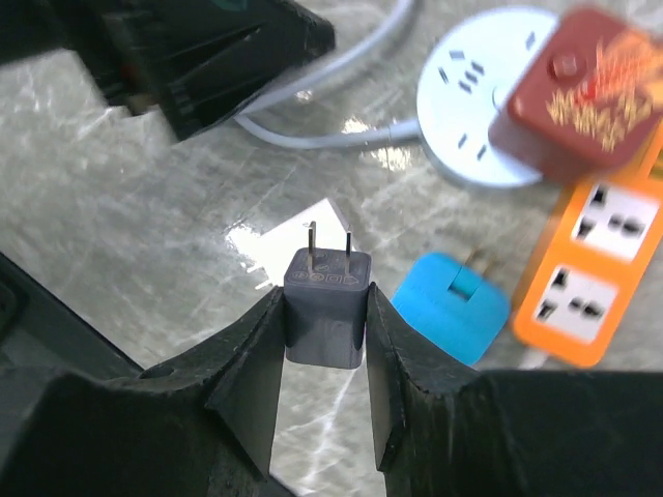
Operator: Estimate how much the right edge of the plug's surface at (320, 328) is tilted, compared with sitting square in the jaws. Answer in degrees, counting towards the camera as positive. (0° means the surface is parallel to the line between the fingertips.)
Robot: 7
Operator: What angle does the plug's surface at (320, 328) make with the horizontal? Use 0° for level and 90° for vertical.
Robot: 25 degrees
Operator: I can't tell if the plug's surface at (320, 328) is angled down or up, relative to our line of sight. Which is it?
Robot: down
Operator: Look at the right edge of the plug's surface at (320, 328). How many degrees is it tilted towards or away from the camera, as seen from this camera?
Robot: 12 degrees towards
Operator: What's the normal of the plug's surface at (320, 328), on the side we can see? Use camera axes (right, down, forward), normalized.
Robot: x=-0.15, y=0.44, z=-0.89
